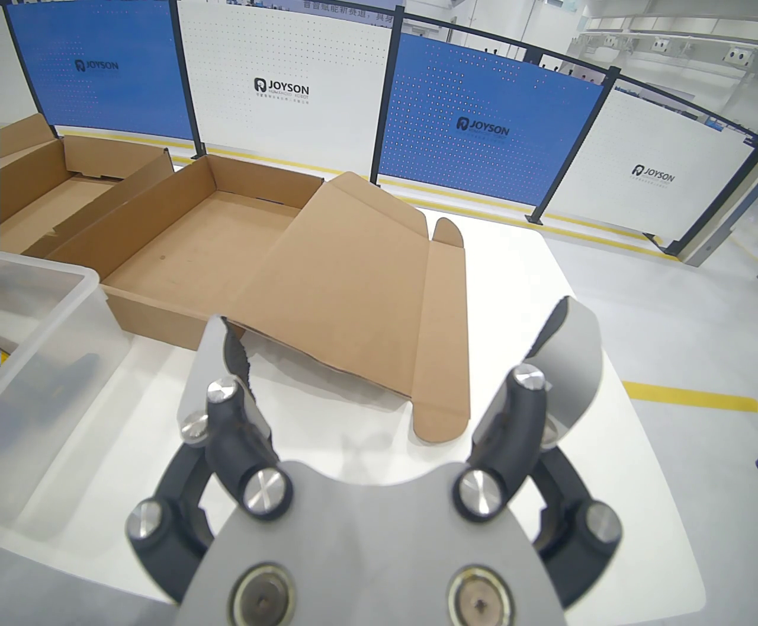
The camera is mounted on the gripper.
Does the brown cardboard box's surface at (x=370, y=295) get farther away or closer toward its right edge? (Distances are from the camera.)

farther away

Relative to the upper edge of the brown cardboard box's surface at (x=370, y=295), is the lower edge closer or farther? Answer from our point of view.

closer

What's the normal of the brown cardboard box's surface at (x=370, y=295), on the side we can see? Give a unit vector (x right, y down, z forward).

x=0.43, y=-0.56, z=-0.71

